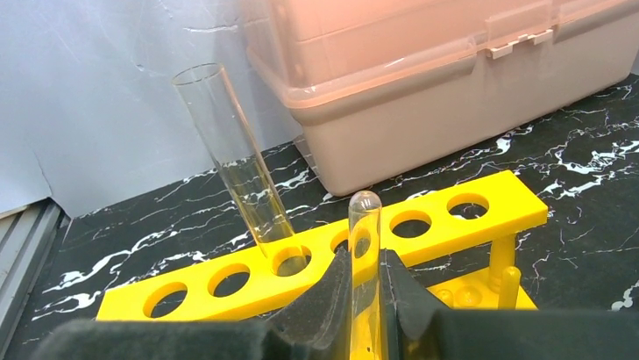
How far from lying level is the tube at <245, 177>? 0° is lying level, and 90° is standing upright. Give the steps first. Ends: upper <194, 66>; lower <290, 276>
Axis, lower to upper (right, down, forward): [-0.23, -0.78, -0.58]
Up: [-0.25, -0.81, -0.53]
Result: 86 degrees
